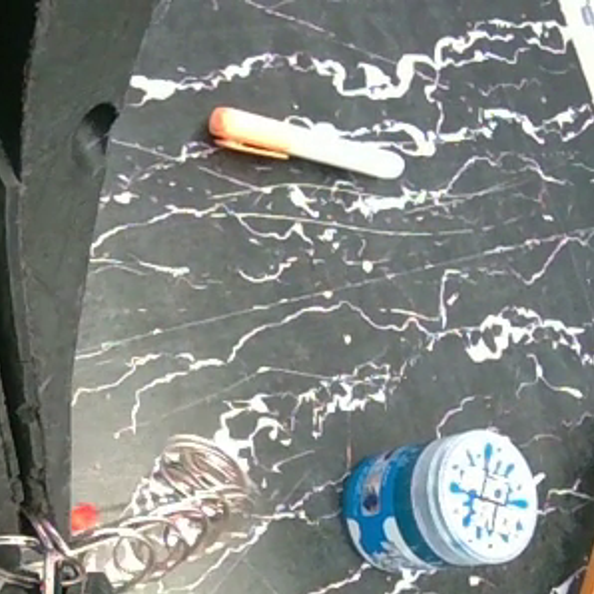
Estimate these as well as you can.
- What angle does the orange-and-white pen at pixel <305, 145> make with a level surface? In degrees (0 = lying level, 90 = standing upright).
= 1°
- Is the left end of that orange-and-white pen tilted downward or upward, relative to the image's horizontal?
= upward
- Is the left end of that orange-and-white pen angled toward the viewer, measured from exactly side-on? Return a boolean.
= true
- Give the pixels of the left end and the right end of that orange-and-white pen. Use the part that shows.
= <208, 124> and <404, 167>
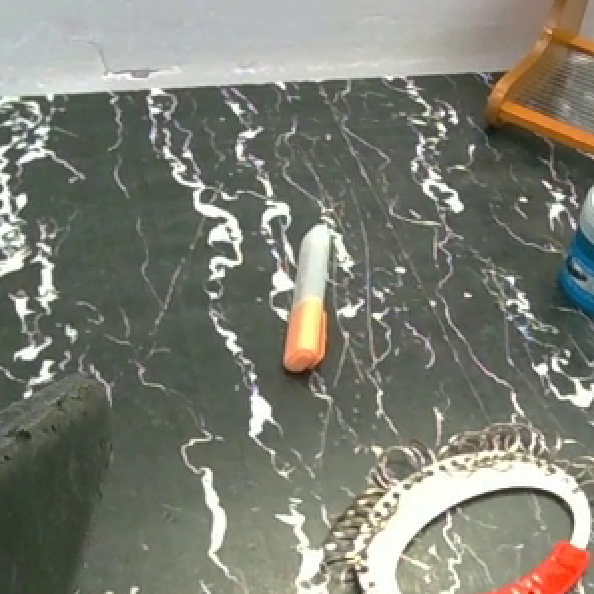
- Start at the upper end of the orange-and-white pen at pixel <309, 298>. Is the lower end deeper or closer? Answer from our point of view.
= closer
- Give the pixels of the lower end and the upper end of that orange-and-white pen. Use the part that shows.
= <302, 373> and <316, 223>
